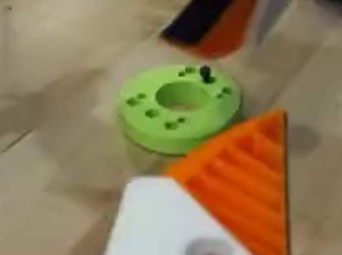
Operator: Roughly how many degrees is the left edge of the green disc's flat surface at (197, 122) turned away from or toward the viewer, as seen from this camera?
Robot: 0 degrees
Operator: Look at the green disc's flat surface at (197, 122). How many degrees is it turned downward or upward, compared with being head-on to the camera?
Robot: 51 degrees up
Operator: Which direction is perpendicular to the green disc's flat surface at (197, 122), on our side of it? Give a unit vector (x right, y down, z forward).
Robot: [-0.03, -0.77, -0.64]
